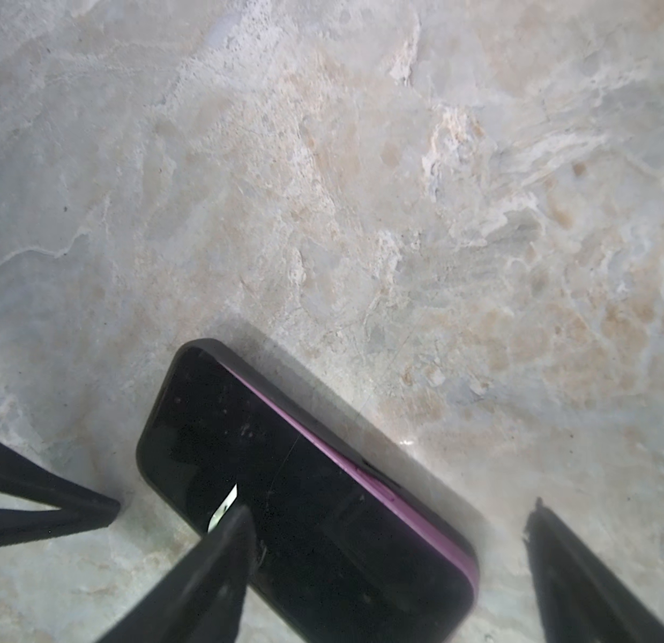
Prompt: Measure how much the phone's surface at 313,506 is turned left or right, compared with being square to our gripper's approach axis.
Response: 17° left.

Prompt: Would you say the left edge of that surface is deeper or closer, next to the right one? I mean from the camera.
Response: Deeper.

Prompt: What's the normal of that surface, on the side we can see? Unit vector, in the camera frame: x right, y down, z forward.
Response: [-0.42, 0.07, -0.91]

